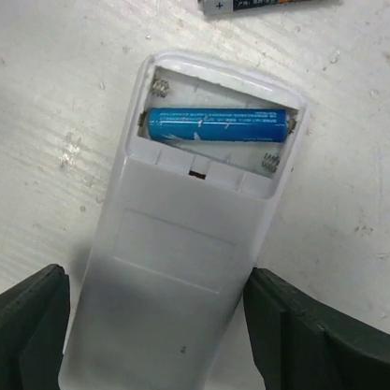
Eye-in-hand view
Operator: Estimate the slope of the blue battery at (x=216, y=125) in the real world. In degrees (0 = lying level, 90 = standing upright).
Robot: 0°
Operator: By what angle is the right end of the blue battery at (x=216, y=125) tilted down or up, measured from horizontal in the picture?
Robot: 3° down
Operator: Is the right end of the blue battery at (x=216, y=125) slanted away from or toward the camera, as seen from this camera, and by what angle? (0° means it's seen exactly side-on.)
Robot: 0°
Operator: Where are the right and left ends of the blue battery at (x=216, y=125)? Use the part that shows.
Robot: (x=288, y=129) and (x=147, y=121)
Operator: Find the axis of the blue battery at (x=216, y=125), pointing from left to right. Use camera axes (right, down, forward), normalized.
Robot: x=1.00, y=0.07, z=-0.04
